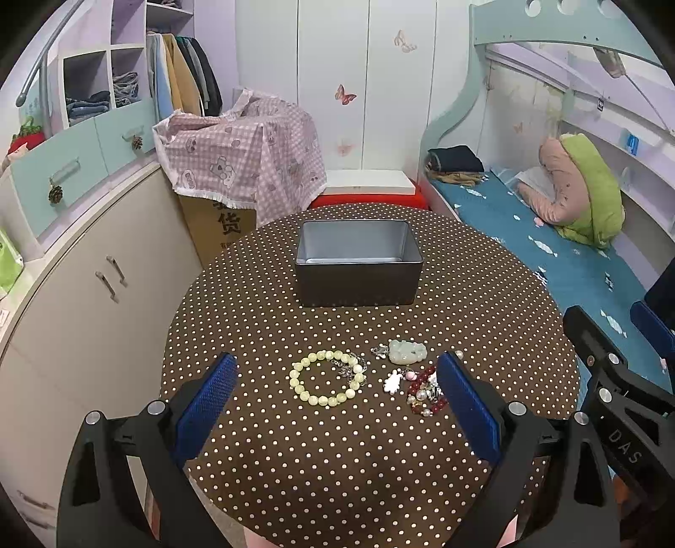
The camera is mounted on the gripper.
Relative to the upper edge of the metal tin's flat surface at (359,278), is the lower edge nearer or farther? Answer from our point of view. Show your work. Normal (right, down, forward): [0.00, 0.68, -0.74]
Result: Farther.
